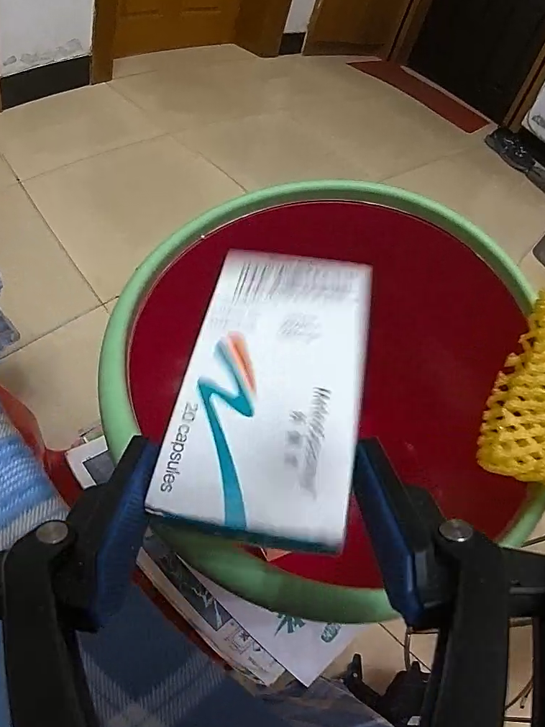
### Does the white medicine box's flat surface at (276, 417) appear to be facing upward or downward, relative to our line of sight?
up

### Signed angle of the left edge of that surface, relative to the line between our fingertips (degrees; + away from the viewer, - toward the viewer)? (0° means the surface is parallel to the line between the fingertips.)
2

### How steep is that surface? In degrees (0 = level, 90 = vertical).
15 degrees

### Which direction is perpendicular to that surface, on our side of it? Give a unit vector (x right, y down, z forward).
(0.00, -0.42, -0.91)

